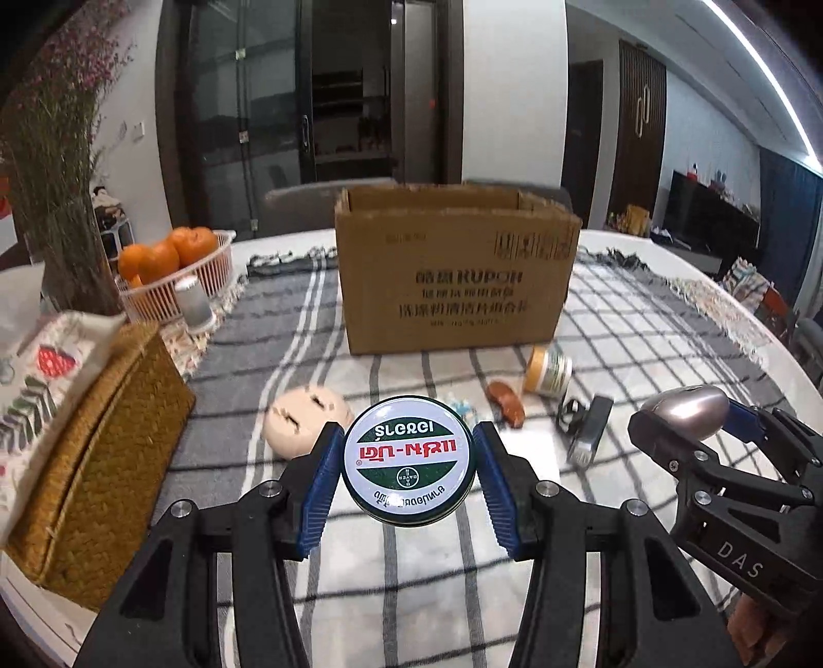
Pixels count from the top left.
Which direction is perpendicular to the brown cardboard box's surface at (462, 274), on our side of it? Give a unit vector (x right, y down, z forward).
(0.10, 0.60, -0.80)

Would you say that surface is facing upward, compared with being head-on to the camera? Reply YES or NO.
NO

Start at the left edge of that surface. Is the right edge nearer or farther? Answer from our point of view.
farther

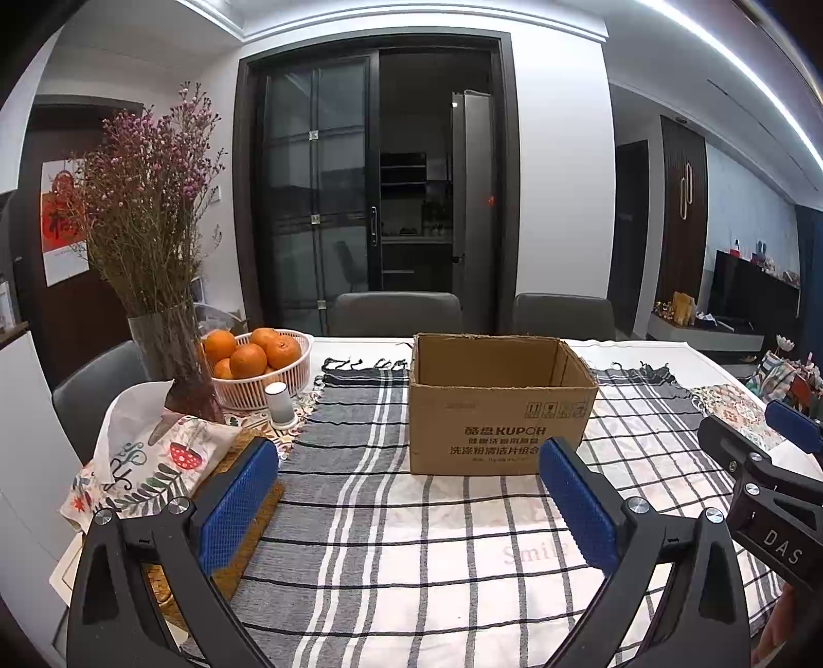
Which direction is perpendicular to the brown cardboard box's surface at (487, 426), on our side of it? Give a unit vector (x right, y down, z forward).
(-0.09, 0.39, -0.92)

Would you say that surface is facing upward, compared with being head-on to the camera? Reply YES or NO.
NO

